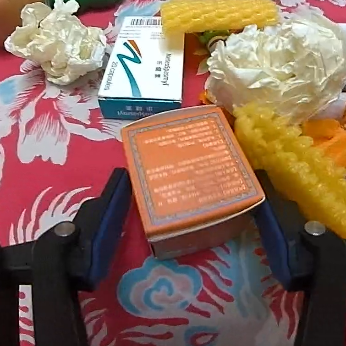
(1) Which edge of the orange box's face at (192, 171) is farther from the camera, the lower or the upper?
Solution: upper
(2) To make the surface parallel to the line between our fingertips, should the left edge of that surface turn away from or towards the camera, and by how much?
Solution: turn it towards the camera by 1°
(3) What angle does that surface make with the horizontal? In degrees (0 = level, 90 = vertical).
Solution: 5°
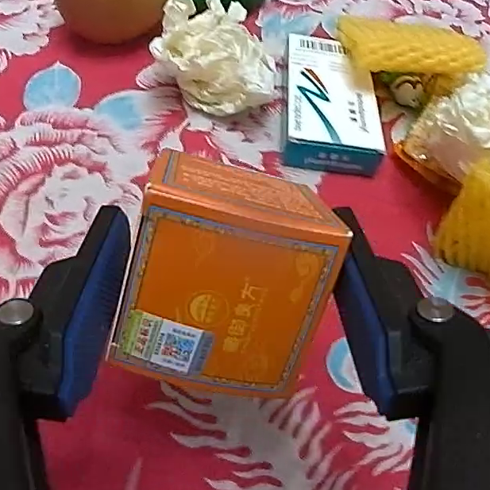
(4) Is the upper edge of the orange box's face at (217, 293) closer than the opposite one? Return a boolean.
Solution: true
